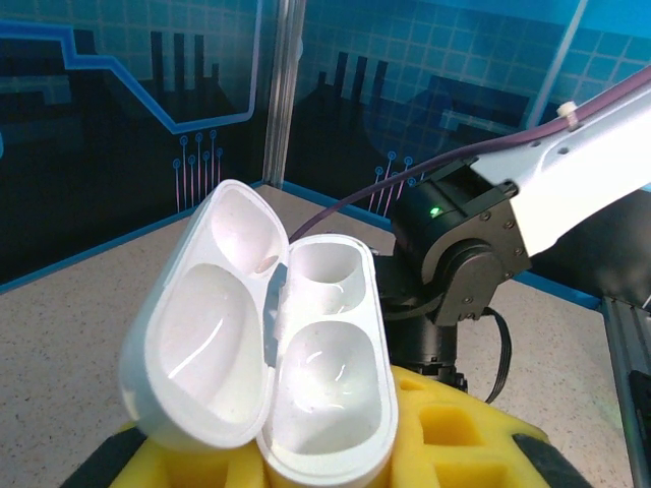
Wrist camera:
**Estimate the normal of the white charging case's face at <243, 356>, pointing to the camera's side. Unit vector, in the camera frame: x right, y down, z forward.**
(0.73, -0.55, -0.40)

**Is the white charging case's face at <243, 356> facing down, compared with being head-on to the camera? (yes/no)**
no

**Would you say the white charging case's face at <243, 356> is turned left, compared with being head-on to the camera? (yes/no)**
no

